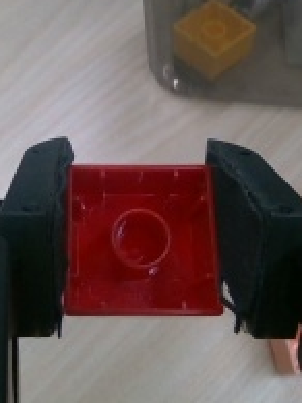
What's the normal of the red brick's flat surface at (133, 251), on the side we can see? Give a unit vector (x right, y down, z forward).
(0.13, -0.34, -0.93)

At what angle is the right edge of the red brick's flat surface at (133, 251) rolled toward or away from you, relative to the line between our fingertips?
Away from me by 1 deg

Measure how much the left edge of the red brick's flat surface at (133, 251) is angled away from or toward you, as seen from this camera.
Toward me by 6 deg

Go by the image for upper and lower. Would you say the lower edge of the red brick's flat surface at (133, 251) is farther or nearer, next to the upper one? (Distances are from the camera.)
Nearer

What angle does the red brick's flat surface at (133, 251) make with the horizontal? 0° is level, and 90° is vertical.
7 deg

